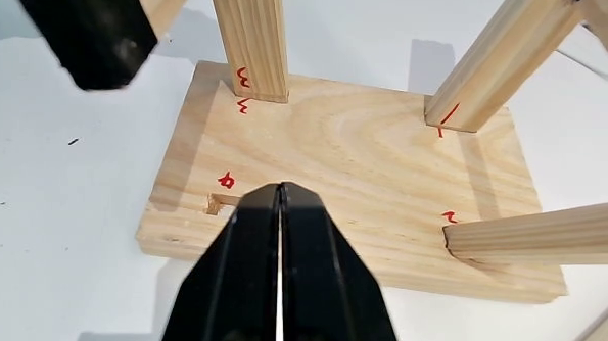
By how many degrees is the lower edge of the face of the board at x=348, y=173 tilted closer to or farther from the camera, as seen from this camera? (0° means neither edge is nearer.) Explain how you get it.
Normal (right, down, forward): x=0.15, y=-0.46, z=-0.88
Result: closer to the camera by 28°
